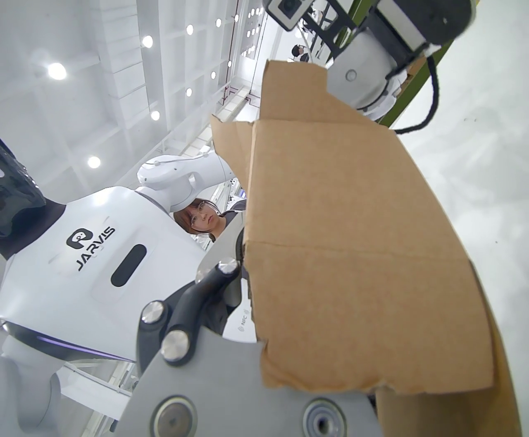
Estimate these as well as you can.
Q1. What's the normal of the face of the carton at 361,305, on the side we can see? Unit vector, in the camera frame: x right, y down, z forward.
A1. (0.04, -0.40, -0.92)

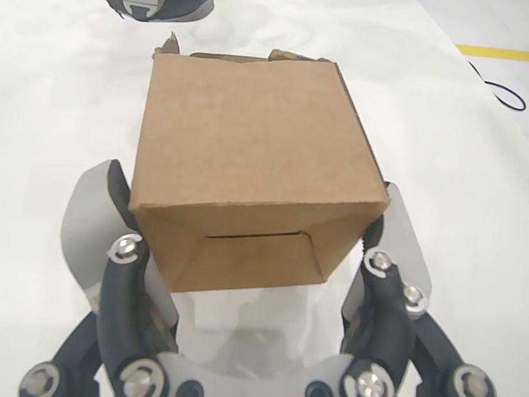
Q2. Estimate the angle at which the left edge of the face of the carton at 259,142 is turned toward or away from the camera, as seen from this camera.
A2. 6° toward the camera

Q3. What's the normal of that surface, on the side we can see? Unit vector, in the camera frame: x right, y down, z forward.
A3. (0.10, -0.53, -0.84)

